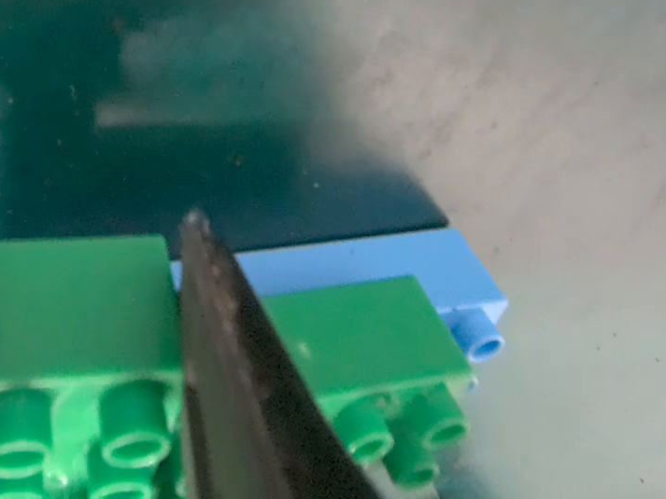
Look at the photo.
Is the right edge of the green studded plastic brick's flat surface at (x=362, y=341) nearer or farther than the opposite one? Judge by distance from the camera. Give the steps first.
Normal (right, down, forward): x=0.35, y=-0.54, z=-0.76
Result: farther
